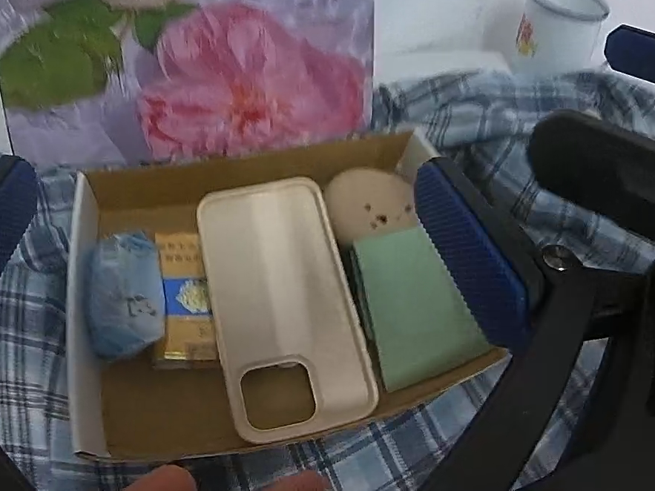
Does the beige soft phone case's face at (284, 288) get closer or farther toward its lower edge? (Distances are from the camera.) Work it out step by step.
Normal (right, down, forward): [0.18, -0.25, -0.95]
Result: closer

